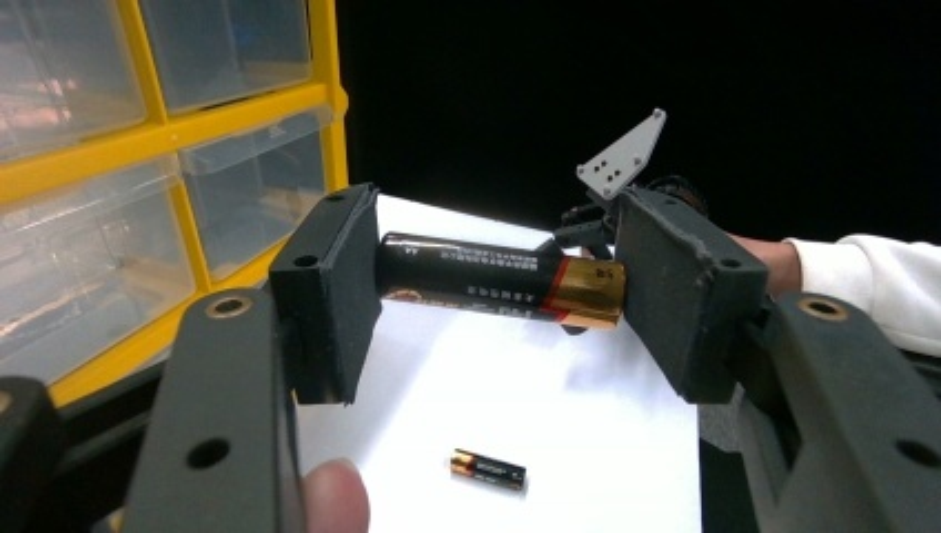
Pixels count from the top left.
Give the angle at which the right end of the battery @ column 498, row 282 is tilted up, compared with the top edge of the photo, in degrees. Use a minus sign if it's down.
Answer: -9
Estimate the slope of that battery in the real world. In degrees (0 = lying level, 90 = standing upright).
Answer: 1 degree
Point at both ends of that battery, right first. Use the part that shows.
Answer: column 623, row 300 and column 376, row 263
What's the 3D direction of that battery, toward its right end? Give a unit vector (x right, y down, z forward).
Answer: (0.99, 0.15, -0.05)
